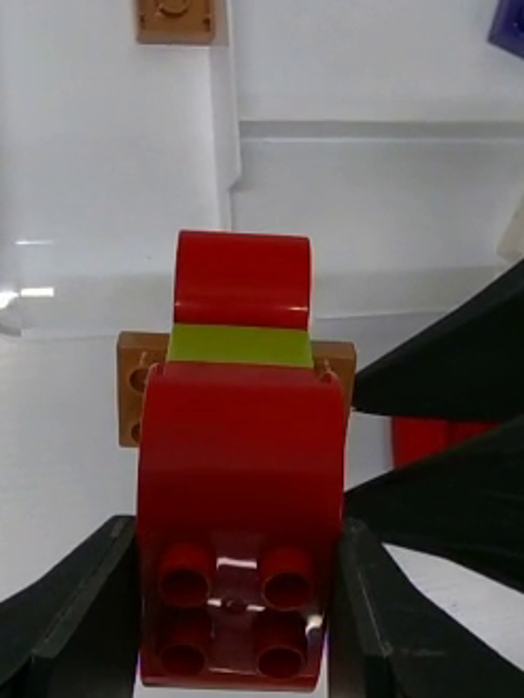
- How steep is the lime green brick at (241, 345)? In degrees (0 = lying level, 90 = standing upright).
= 14°
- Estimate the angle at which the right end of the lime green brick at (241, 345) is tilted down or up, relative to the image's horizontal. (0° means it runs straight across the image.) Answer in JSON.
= {"direction": "down", "degrees": 3}
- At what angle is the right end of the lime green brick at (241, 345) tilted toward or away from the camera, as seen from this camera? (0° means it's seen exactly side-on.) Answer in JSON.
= {"direction": "none", "degrees": 0}
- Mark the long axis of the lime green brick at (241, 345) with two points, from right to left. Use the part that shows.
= (313, 348) and (169, 341)
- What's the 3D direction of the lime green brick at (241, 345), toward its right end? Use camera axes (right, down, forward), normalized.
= x=1.00, y=0.05, z=0.03
